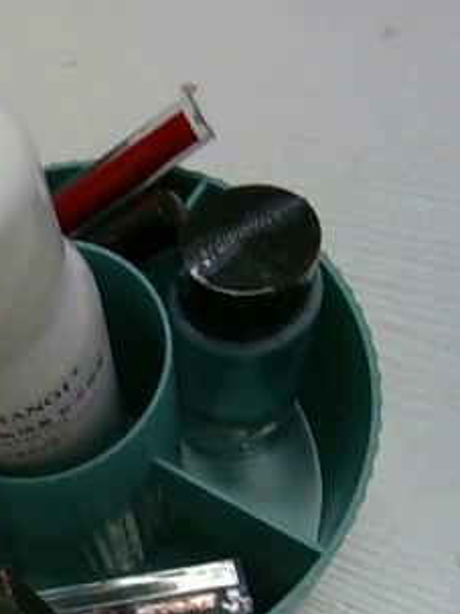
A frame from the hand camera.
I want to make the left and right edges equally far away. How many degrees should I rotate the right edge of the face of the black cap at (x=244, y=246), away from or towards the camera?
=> turn it towards the camera by 1 deg
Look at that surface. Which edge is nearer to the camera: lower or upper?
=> lower
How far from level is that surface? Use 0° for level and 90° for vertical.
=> 2 deg
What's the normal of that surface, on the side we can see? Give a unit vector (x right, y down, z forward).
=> [0.02, -0.49, -0.87]
